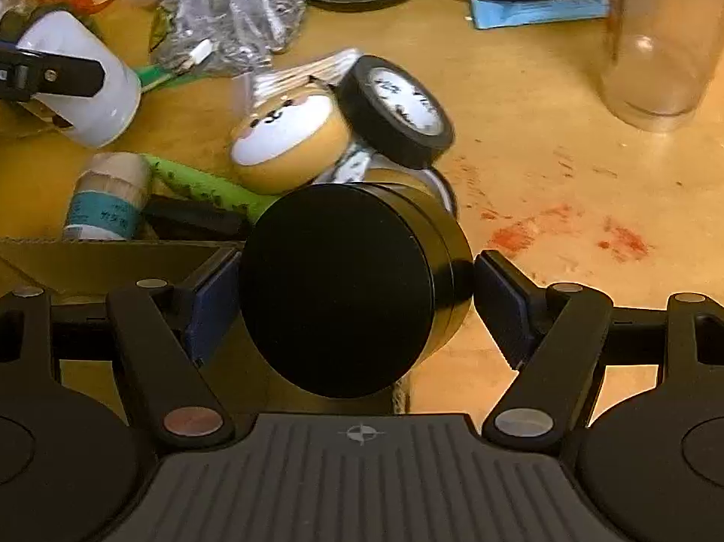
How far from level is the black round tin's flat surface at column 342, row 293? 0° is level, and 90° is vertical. 31°
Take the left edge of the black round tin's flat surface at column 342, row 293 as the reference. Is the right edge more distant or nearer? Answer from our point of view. nearer
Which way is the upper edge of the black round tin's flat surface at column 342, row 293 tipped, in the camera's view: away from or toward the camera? toward
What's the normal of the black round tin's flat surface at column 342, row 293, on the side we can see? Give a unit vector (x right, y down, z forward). [-0.31, 0.11, -0.94]
